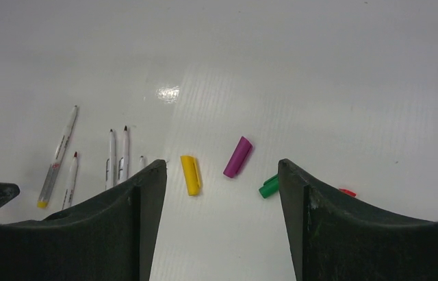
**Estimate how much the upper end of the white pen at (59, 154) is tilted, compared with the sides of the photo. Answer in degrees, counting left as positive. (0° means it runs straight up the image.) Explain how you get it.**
Ends: upper (77, 105); lower (41, 207)
Result: -20

